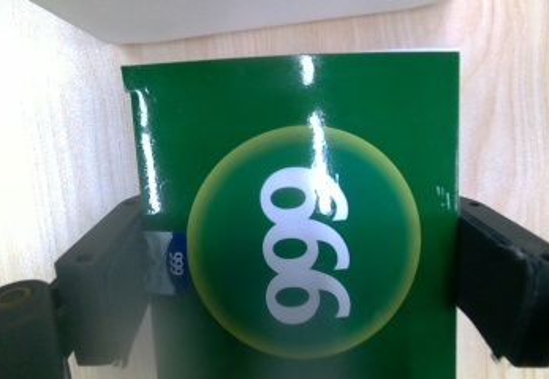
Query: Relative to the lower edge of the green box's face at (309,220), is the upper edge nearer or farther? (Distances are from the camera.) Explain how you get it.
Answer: Normal (right, down, forward): [0.00, 0.10, -0.99]
Result: nearer
